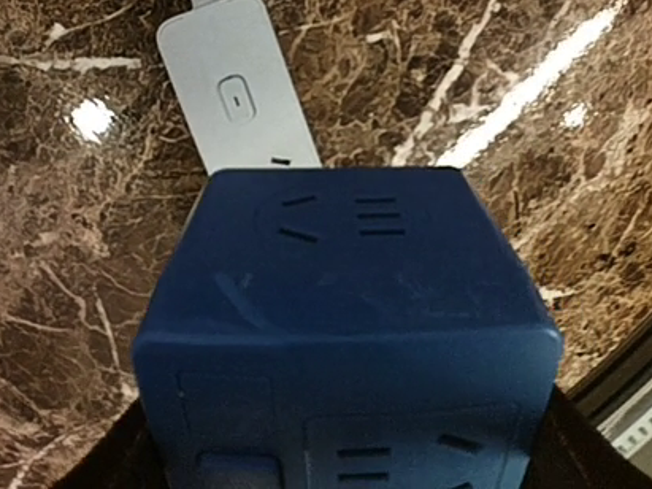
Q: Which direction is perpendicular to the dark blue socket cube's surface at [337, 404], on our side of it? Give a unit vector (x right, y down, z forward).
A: [0.01, 0.47, -0.88]
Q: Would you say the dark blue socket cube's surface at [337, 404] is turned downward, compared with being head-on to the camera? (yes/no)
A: Yes
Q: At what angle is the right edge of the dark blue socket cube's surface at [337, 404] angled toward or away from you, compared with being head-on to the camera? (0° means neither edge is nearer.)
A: 2° away
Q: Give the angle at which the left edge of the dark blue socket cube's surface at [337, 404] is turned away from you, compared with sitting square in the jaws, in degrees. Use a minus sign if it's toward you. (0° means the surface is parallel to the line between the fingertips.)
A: -2
